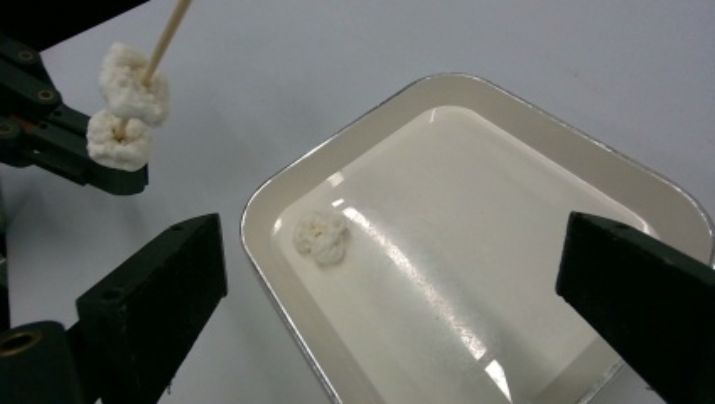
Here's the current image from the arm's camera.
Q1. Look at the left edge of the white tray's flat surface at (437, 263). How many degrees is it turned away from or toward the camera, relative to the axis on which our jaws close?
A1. Away by 12 deg.

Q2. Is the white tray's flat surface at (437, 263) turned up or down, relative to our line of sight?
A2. Up.

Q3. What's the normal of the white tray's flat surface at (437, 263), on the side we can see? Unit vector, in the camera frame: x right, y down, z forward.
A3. (-0.20, -0.56, -0.81)

